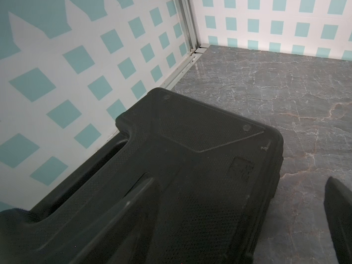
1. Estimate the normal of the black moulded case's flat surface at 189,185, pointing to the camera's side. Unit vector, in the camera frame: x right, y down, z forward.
(-0.31, -0.64, -0.71)
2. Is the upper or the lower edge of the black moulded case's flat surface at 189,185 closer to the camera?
Lower
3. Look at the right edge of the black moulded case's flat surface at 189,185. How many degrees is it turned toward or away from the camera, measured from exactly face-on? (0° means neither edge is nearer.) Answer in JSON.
{"direction": "toward", "degrees": 17}
